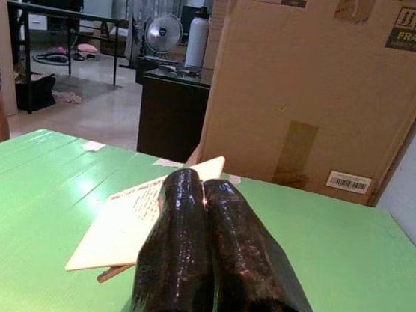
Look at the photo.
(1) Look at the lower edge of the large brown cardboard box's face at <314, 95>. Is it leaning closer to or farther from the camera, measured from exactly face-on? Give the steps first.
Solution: Normal (right, down, forward): (-0.12, 0.35, -0.93)
Result: farther
